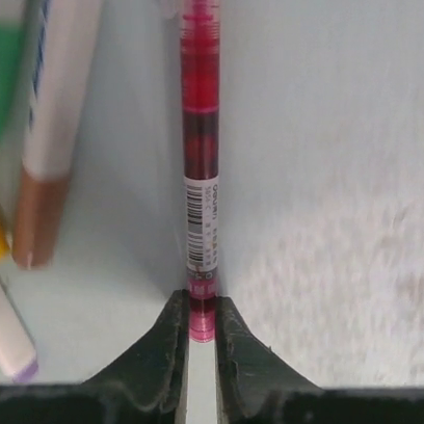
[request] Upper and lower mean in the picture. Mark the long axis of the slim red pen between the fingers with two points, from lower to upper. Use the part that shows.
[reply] (204,341) and (198,0)
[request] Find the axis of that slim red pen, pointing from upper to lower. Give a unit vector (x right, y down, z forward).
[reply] x=0.00, y=0.89, z=0.45
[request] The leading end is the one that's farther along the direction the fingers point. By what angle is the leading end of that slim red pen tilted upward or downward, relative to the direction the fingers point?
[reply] 71° up
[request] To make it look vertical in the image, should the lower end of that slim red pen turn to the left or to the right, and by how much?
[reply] Turn it 1° left
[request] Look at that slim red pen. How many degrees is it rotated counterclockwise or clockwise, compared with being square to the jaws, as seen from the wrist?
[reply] 0°
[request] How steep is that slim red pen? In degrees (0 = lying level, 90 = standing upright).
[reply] 0°
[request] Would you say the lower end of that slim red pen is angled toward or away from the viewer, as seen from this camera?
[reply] Away
